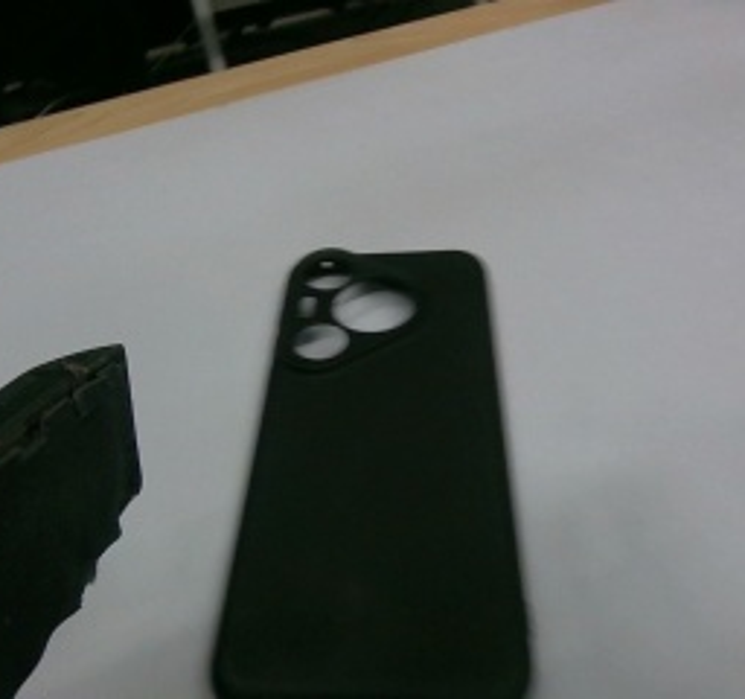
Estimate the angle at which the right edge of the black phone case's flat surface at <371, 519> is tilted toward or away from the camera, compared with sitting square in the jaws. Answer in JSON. {"direction": "toward", "degrees": 4}
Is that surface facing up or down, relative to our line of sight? Up
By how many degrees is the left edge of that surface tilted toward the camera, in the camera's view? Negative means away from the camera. -5
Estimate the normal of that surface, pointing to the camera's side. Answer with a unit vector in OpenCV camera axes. [-0.08, -0.68, -0.73]
